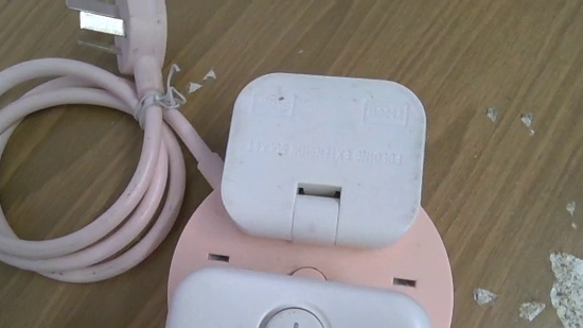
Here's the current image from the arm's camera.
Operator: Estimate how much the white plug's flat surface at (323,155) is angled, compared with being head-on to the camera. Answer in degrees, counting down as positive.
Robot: -25
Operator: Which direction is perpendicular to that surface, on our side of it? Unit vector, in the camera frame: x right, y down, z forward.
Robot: x=-0.05, y=-0.40, z=-0.92
